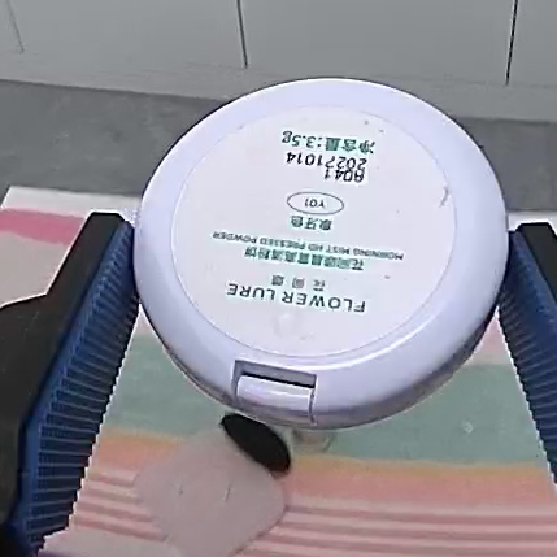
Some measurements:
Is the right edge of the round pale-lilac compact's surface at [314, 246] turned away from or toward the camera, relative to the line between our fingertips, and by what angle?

toward by 7 deg

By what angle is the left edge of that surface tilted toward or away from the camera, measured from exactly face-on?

away by 7 deg

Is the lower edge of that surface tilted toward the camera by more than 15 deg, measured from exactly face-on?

yes

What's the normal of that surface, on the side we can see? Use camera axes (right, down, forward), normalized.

(-0.14, -0.41, -0.90)

